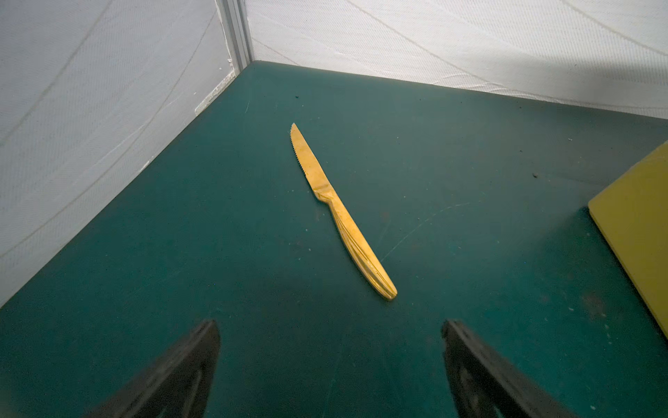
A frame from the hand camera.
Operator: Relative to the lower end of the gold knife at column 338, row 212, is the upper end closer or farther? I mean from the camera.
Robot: farther
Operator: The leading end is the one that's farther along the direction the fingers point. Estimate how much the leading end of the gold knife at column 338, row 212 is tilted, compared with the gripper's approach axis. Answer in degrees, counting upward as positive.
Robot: 24
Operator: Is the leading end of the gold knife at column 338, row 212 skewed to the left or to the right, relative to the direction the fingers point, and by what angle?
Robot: 28 degrees left
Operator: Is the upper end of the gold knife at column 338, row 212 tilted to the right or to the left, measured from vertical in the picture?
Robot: left
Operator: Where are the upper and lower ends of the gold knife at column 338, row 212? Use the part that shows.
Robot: column 287, row 127 and column 390, row 300
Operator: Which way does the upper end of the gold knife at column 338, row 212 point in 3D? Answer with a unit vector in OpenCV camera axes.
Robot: (-0.44, -0.70, 0.56)
